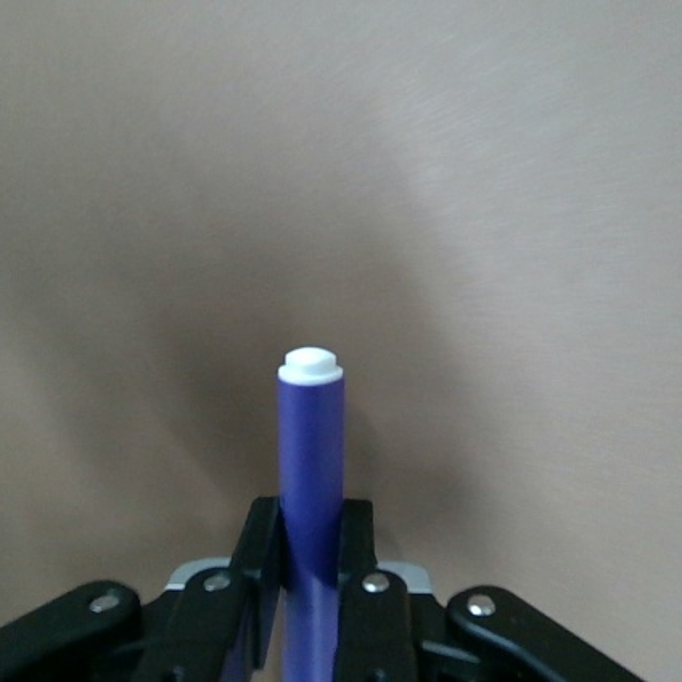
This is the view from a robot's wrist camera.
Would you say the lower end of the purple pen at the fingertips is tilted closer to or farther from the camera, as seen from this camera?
Farther

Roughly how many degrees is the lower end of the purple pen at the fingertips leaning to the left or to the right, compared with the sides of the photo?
Left by 1°

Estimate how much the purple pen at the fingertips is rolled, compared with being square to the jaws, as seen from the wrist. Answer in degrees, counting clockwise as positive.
3

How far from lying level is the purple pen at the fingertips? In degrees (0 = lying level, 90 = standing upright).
3°

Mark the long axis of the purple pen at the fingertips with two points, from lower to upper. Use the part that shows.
x=307, y=681 and x=315, y=348

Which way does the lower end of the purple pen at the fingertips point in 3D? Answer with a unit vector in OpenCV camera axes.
(-0.03, 0.99, 0.15)

